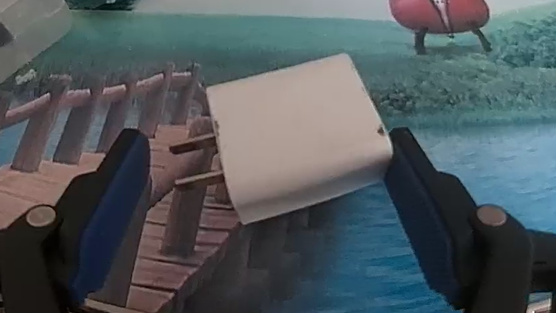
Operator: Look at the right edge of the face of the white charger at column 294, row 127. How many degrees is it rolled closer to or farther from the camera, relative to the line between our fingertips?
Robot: 4° closer
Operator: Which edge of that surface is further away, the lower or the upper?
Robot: upper
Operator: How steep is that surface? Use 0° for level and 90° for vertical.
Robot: 2°
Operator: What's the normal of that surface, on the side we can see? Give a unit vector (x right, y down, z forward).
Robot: [-0.05, -0.42, -0.91]
